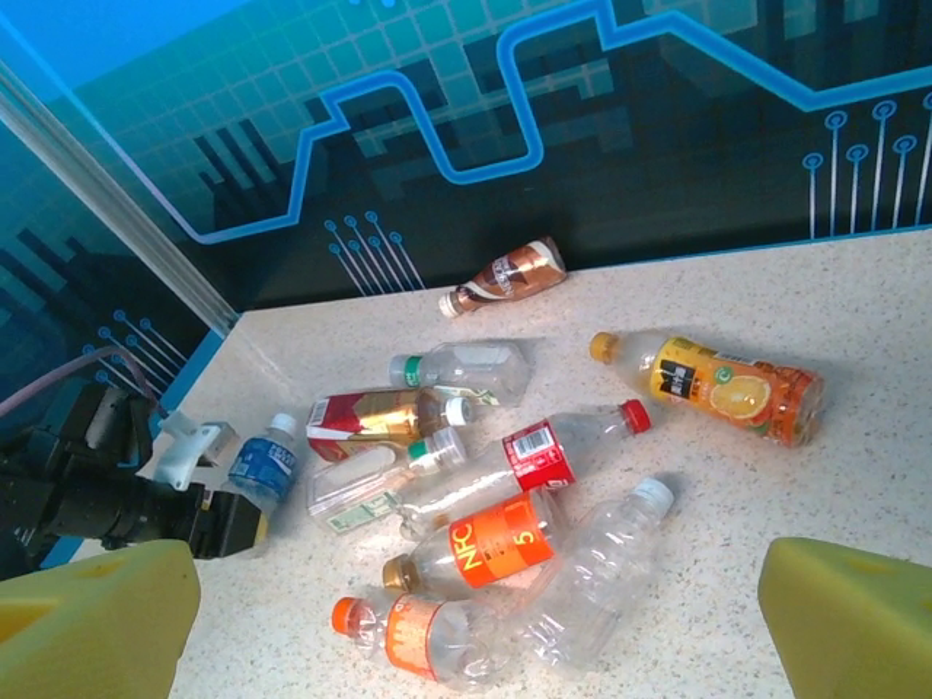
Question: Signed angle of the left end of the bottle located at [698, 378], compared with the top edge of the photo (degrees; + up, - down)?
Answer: 19

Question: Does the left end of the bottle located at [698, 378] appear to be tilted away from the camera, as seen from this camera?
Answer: Yep

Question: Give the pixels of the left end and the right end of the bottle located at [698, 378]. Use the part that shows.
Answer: [591, 342] and [821, 419]

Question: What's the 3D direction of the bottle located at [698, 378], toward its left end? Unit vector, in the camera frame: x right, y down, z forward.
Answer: [-0.60, -0.26, 0.76]

